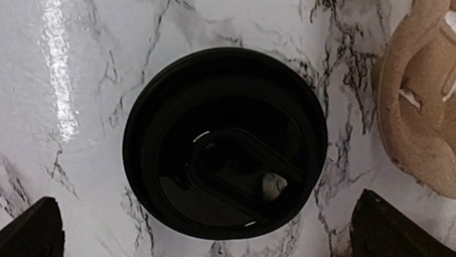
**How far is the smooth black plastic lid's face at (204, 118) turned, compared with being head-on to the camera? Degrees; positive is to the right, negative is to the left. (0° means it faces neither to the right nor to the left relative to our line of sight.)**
3

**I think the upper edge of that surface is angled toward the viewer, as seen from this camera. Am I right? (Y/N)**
Y

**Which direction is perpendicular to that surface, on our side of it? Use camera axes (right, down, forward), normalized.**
[0.11, 0.34, -0.94]

